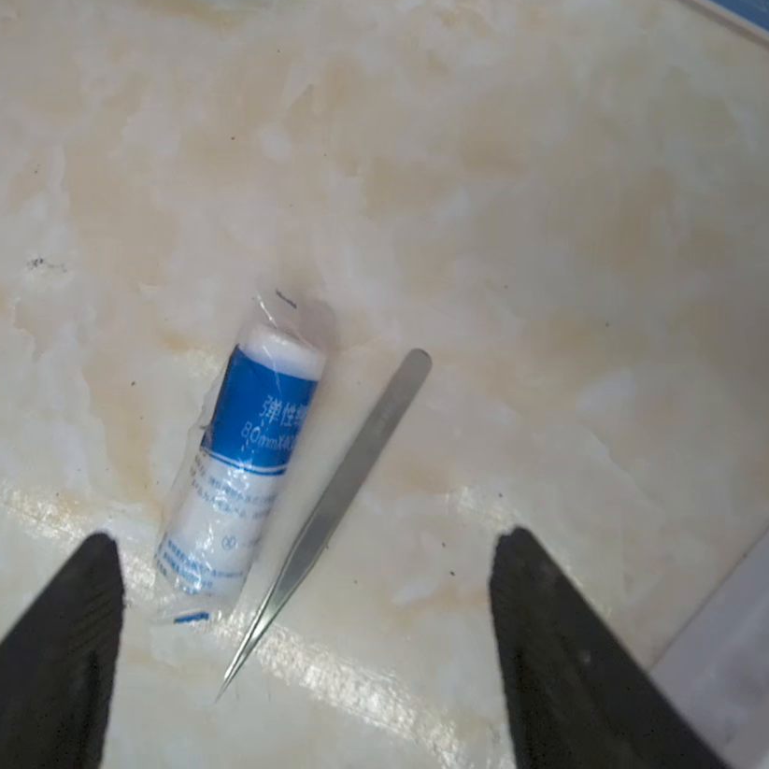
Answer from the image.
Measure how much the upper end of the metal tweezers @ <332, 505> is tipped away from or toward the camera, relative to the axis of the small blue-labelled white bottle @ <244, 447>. toward by 2 degrees
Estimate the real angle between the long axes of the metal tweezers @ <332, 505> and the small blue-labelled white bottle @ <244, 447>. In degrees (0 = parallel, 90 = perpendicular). 13 degrees
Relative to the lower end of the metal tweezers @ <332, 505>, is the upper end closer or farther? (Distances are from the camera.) closer
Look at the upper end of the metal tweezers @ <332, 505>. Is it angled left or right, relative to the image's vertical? right
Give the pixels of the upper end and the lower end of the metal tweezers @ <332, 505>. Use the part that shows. <424, 350> and <224, 689>
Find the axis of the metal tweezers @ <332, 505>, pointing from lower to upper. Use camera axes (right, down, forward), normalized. (0.55, -0.83, -0.08)
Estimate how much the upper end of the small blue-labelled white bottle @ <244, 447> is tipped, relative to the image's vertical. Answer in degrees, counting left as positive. -19
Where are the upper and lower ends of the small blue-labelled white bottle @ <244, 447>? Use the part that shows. <296, 296> and <183, 624>
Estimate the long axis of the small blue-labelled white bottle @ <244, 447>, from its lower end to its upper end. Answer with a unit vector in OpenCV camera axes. (0.34, -0.94, -0.05)
